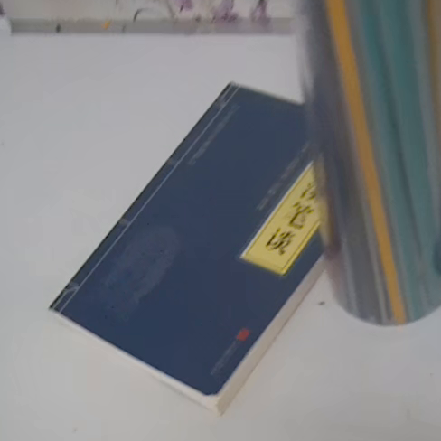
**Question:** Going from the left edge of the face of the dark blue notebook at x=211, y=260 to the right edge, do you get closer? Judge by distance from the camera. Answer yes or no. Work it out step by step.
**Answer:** Normal (right, down, forward): (-0.26, -0.71, -0.65)
Result: yes

